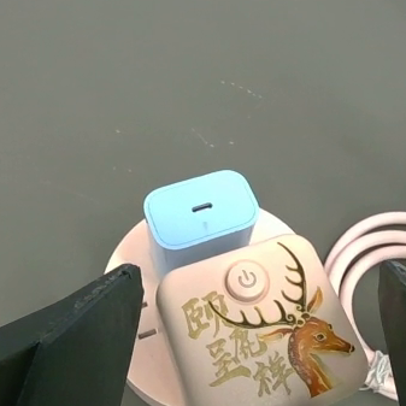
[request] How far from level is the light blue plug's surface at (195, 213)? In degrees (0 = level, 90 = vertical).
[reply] 1 degree.
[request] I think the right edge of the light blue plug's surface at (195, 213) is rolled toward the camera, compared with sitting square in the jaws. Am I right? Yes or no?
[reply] No.
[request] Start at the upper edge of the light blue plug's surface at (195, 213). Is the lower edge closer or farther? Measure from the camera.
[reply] Closer.
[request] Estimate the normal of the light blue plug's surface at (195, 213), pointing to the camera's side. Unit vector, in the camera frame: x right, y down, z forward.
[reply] (0.06, -0.48, -0.88)
